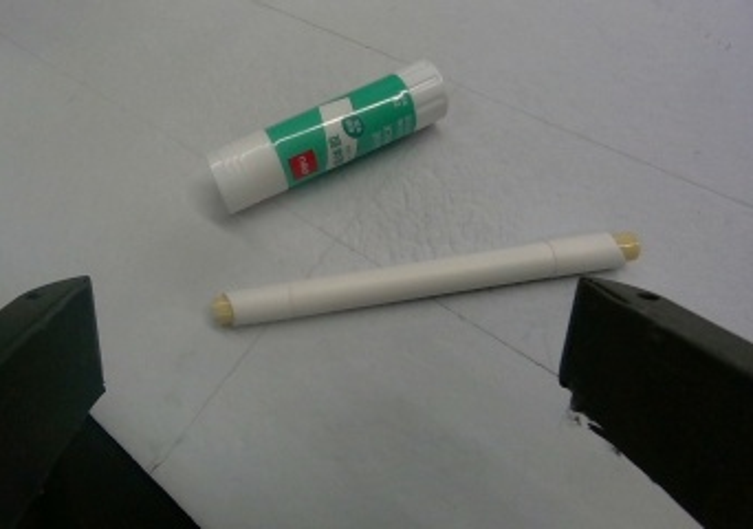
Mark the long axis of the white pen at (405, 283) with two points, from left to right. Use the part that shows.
(212, 313) and (639, 247)

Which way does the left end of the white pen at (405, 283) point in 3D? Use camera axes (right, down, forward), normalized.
[-0.98, 0.16, -0.08]

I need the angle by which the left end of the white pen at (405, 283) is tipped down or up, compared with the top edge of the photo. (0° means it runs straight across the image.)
Down by 9 deg

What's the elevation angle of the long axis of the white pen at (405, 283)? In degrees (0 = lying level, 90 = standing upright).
0 deg

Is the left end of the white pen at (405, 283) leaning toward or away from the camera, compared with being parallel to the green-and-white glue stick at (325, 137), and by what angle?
Away from the camera by 5 deg

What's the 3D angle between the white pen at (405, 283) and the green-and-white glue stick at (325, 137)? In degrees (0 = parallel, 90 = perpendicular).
16 deg

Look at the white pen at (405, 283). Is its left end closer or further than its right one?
Closer

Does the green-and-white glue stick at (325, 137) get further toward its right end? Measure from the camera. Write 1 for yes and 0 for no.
1

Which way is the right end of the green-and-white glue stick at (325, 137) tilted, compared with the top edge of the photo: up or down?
Up

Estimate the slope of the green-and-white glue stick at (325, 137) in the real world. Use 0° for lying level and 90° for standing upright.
0 deg

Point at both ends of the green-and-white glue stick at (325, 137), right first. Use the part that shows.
(445, 85) and (214, 186)

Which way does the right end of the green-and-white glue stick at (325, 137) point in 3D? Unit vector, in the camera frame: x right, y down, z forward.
[0.89, -0.41, 0.19]

